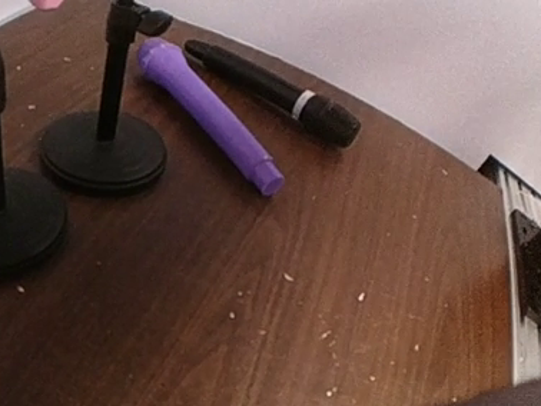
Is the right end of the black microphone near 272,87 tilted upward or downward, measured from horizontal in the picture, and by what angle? down by 29 deg
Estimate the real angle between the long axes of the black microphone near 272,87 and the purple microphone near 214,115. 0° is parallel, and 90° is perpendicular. 18 deg
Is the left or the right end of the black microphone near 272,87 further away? left
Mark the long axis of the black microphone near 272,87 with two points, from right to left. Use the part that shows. 355,138 and 185,44
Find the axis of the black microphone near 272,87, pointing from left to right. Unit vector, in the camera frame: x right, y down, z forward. [0.79, 0.55, -0.26]
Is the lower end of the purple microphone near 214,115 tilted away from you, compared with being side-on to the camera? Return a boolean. false
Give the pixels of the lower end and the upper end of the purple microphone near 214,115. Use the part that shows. 279,189 and 144,44
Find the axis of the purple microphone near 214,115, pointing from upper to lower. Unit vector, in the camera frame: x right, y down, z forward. [0.57, 0.72, -0.40]
